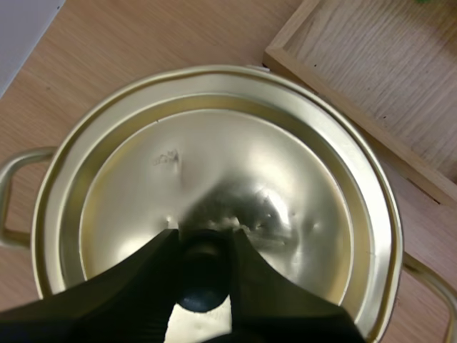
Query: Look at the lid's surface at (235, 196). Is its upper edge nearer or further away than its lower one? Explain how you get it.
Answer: Normal (right, down, forward): (-0.07, 0.07, -0.99)
Result: Nearer
